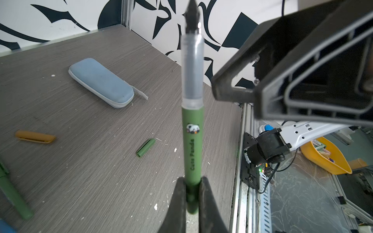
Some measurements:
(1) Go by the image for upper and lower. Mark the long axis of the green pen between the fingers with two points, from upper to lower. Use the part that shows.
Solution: (193, 0) and (192, 213)
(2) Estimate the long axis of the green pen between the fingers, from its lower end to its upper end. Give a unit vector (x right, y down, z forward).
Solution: x=-0.02, y=-0.92, z=-0.40
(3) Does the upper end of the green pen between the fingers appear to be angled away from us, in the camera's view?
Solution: No.
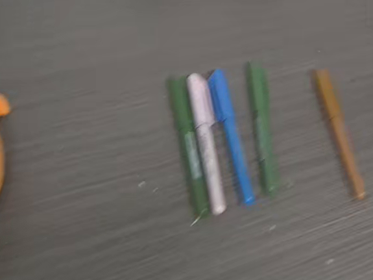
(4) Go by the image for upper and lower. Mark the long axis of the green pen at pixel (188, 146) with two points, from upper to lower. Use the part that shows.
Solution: (174, 75) and (202, 216)
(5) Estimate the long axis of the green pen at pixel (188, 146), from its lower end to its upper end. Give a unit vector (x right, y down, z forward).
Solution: x=-0.18, y=-0.81, z=0.56
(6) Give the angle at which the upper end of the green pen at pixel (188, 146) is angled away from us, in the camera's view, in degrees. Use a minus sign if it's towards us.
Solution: 34
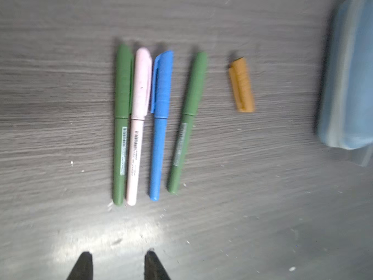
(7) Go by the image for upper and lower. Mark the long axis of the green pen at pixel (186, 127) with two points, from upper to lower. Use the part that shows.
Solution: (203, 52) and (171, 193)
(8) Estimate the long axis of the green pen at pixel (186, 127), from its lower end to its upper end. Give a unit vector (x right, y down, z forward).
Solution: x=0.21, y=-0.98, z=0.02
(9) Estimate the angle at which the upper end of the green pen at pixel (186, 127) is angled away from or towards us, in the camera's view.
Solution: Away by 5°.
